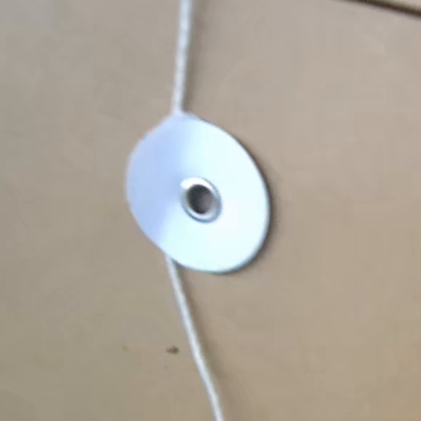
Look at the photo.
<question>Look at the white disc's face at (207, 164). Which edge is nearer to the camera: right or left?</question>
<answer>the right edge</answer>
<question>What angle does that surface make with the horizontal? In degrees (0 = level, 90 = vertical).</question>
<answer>68°</answer>
